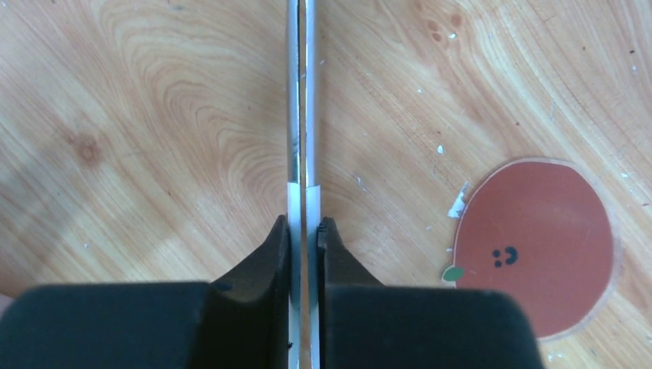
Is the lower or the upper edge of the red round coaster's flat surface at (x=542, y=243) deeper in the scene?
Lower.
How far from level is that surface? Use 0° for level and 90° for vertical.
0 degrees.
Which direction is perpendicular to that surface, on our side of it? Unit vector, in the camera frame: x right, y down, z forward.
[0.02, 0.09, -1.00]
